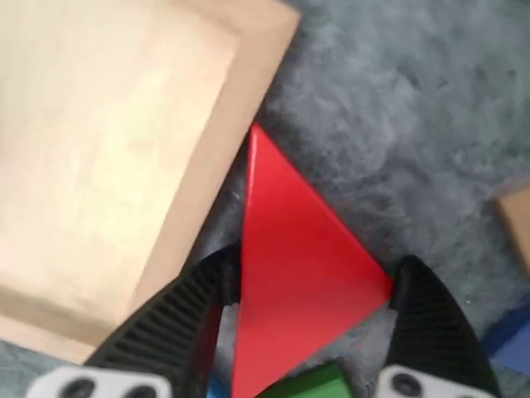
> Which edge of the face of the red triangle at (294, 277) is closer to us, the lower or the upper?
Upper
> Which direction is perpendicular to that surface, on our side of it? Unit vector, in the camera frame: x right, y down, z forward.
[0.00, 0.41, -0.91]
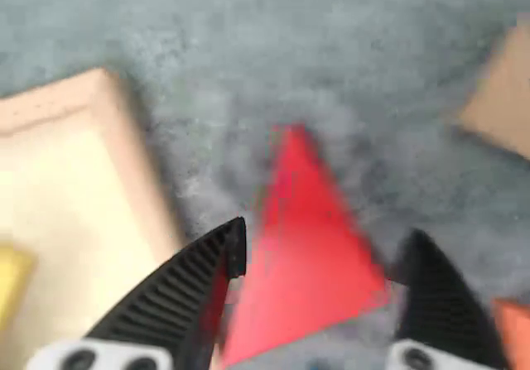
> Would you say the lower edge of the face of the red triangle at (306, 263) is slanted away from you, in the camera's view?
Yes
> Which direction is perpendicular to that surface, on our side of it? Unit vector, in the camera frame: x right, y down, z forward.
[-0.16, 0.23, -0.96]
